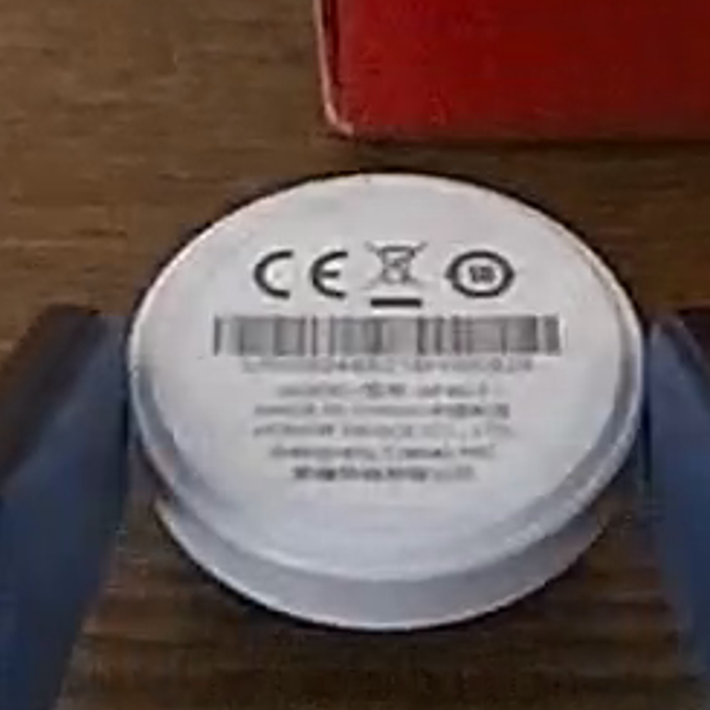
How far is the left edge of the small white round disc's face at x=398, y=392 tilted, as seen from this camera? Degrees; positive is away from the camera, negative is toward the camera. 0
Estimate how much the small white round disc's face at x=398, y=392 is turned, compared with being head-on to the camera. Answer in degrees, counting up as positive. 39
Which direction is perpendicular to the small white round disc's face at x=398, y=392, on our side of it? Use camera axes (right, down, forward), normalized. x=-0.01, y=-0.65, z=-0.76
